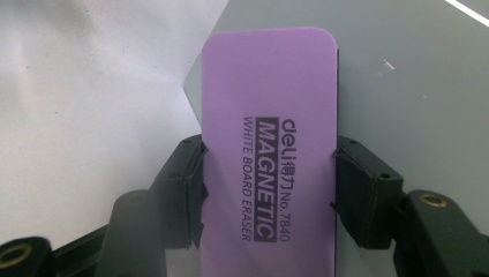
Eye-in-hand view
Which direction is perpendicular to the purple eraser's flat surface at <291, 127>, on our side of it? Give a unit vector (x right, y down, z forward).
(-0.16, -0.09, -0.98)
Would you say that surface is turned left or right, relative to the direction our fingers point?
Left.
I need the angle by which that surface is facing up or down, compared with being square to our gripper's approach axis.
23 deg up.
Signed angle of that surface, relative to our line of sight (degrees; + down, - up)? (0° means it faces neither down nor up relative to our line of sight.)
-8
